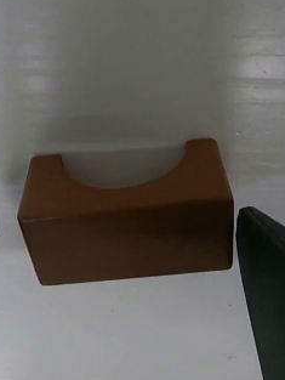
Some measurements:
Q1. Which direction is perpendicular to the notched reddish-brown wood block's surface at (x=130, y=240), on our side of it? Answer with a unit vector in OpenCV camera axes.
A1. x=0.05, y=0.60, z=-0.80

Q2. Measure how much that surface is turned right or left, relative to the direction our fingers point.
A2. 2° right

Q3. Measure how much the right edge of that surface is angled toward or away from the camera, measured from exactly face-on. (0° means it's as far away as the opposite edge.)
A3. 2° away

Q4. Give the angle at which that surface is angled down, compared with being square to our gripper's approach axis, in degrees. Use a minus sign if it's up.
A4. -17

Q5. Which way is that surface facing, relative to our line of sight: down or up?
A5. down

